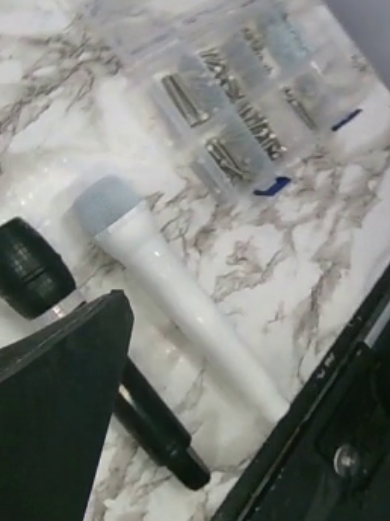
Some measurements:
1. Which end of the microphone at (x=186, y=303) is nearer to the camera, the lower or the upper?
the upper end
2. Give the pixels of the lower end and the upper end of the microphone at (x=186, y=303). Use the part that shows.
(x=282, y=416) and (x=88, y=187)
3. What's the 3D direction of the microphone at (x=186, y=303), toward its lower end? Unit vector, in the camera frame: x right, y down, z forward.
[0.61, 0.76, 0.25]
